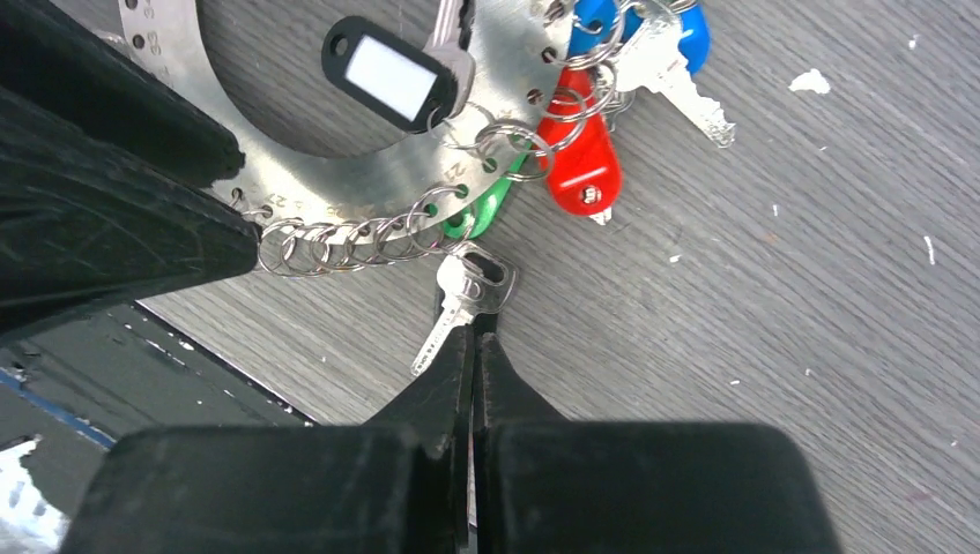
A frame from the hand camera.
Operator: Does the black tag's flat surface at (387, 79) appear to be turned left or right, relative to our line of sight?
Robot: left
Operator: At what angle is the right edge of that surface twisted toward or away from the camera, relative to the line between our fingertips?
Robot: 22° toward
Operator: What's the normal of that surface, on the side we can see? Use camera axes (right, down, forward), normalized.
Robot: [-0.35, 0.02, -0.93]
